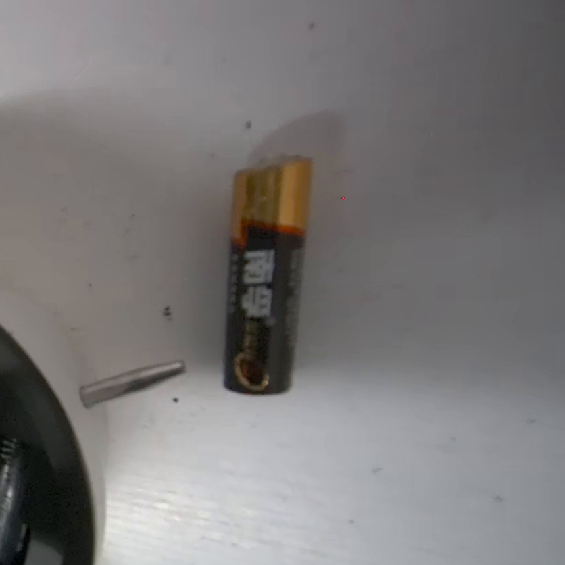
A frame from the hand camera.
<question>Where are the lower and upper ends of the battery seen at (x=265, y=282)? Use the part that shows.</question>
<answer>(x=252, y=393) and (x=278, y=159)</answer>
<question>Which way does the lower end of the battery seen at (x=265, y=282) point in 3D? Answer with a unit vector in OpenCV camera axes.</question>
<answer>(-0.04, 1.00, 0.06)</answer>
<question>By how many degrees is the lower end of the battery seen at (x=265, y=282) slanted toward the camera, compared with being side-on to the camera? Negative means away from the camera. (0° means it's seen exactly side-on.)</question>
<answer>-3</answer>
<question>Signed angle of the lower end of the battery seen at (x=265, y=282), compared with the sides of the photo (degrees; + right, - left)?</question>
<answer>-6</answer>
